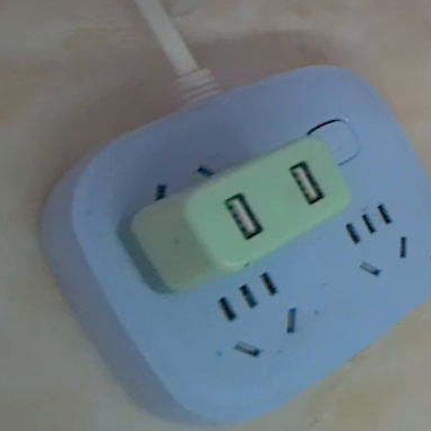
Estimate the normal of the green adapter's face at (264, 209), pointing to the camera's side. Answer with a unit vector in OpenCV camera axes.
x=0.32, y=-0.14, z=-0.94
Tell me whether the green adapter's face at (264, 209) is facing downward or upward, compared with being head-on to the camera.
Up.
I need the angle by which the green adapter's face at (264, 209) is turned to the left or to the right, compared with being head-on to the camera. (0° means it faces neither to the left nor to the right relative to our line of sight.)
21 deg right.
